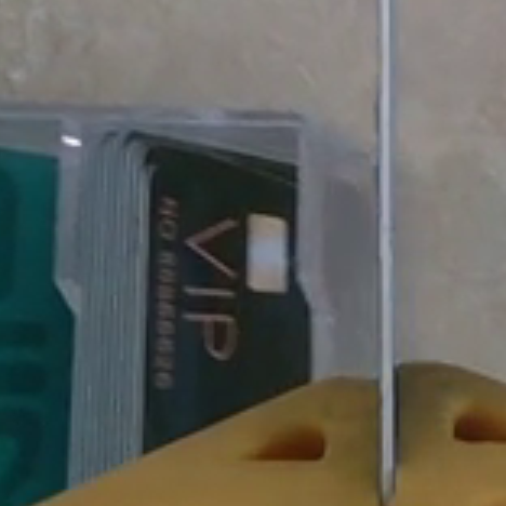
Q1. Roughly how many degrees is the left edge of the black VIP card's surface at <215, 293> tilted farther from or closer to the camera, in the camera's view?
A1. 44 degrees closer

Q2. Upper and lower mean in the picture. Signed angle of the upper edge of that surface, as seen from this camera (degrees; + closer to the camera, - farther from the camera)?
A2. -3

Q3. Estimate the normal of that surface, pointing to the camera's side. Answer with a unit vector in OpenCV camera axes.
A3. (0.71, -0.06, -0.70)

